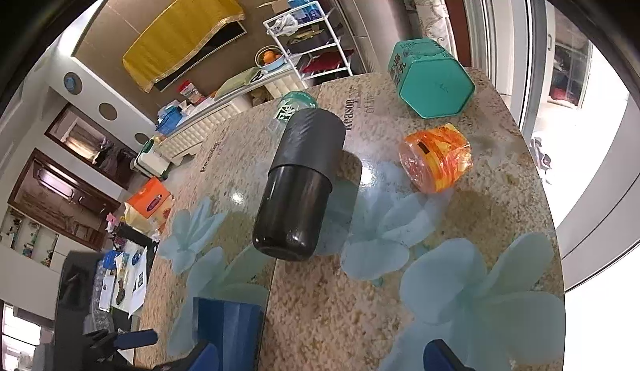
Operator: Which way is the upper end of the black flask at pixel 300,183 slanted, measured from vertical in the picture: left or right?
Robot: right
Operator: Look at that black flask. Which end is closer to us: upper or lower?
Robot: lower
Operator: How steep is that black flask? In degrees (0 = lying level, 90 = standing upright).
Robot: 7 deg
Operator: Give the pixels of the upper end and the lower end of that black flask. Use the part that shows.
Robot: 323,109 and 279,258
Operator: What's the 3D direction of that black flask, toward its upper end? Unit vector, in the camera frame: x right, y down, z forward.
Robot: (0.23, -0.88, 0.42)
